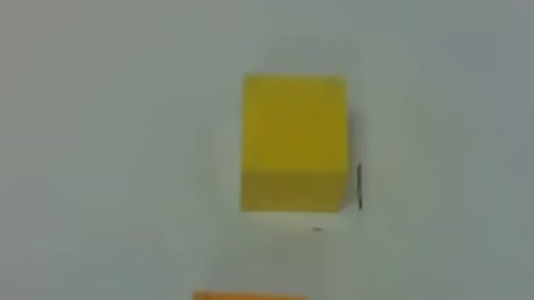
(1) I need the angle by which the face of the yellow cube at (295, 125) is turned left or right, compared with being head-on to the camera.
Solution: right by 6 degrees
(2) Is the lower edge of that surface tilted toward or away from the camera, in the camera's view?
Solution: toward
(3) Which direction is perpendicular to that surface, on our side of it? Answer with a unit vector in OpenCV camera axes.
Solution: x=0.06, y=-0.46, z=-0.89
